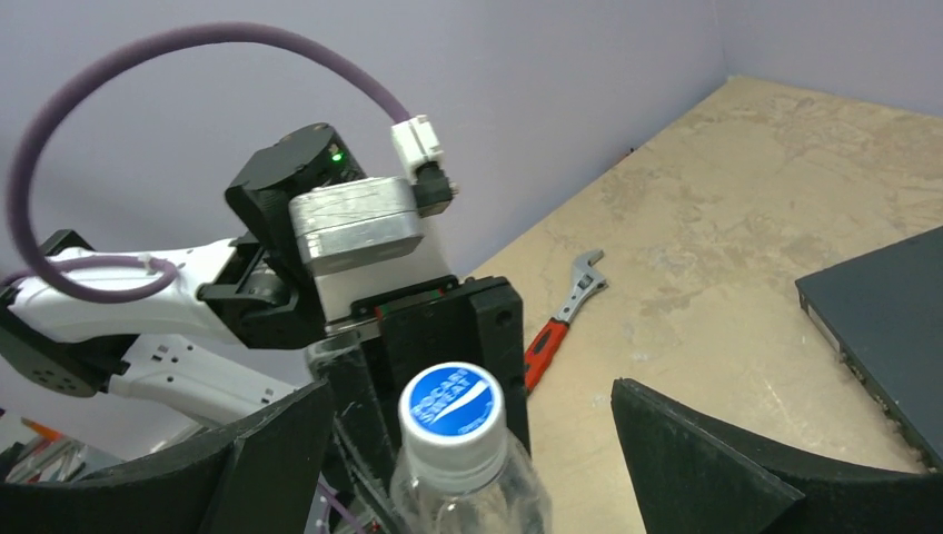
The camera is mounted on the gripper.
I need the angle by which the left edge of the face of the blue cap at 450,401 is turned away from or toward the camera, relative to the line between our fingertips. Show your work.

Normal (right, down, forward): [-0.07, -0.79, -0.61]
Line between the fingertips: [1.00, 0.00, 0.00]
Result: away by 4 degrees

